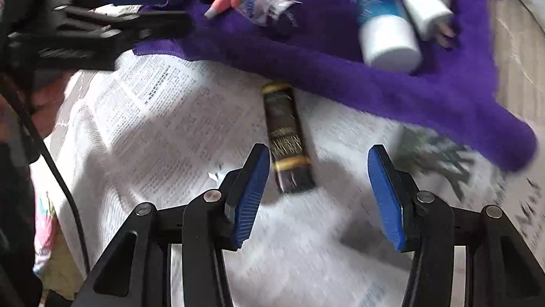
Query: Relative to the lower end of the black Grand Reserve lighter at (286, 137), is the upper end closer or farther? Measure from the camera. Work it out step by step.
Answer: Ends: upper (275, 82); lower (298, 192)
Axis, lower to upper (right, down, forward): [-0.16, -0.94, 0.31]
Result: farther
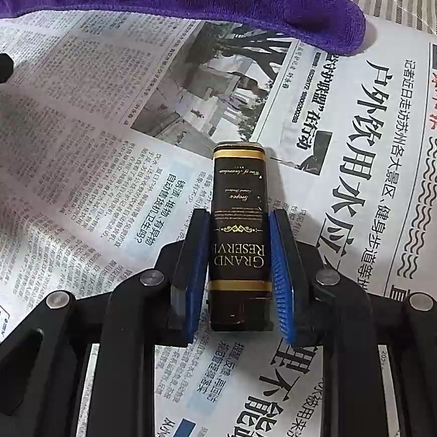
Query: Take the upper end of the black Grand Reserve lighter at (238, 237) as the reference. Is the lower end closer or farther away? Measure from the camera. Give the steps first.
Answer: Ends: lower (239, 331); upper (238, 142)
Axis, upper to lower (right, down, forward): [-0.02, 0.96, -0.29]
Result: closer
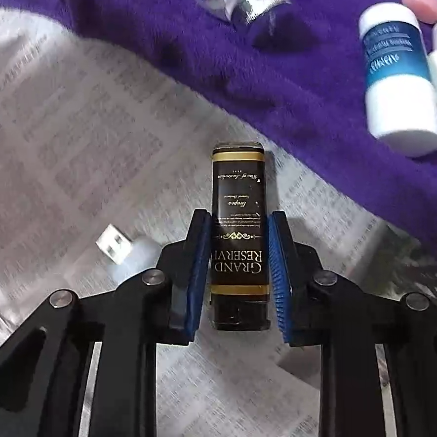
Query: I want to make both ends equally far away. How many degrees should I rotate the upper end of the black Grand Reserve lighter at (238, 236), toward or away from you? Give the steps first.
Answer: Ends: upper (238, 142); lower (239, 330)
Axis, lower to upper (right, down, forward): [0.01, -0.99, 0.15]
Result: turn it 6° toward me
